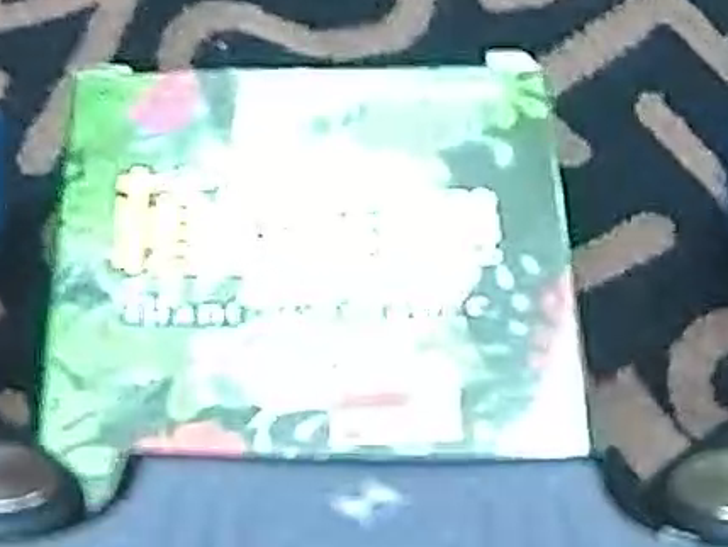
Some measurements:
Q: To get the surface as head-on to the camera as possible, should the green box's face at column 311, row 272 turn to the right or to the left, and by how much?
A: Turn it 4° right.
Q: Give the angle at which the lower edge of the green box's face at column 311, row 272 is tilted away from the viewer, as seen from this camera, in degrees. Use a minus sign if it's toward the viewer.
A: -20
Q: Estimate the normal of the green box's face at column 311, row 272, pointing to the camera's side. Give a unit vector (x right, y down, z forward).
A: [-0.03, -0.33, -0.94]
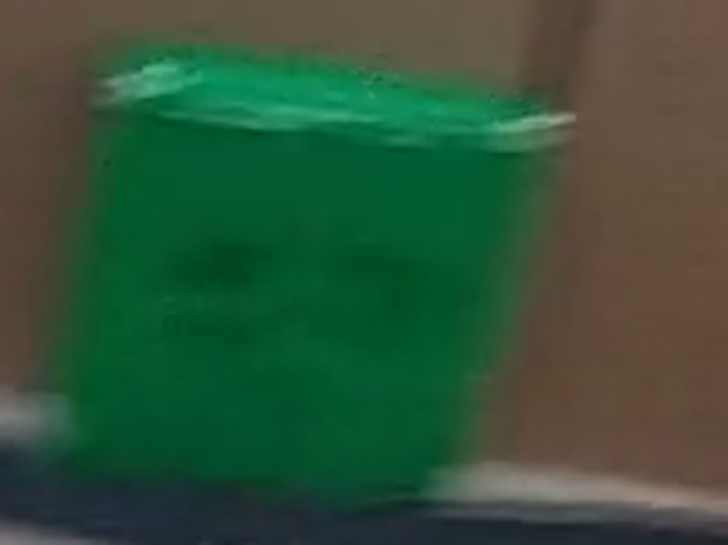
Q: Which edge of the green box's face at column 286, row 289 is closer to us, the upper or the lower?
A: Upper.
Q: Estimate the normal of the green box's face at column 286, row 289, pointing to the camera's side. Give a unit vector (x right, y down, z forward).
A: [0.14, 0.41, -0.90]
